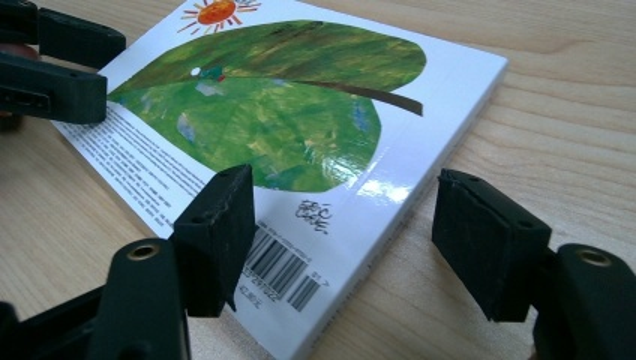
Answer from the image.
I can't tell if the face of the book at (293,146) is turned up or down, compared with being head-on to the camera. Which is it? up
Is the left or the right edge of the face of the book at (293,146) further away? left
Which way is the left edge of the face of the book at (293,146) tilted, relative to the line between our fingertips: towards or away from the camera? away
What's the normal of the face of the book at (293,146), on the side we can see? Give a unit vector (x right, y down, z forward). (-0.24, -0.47, -0.85)
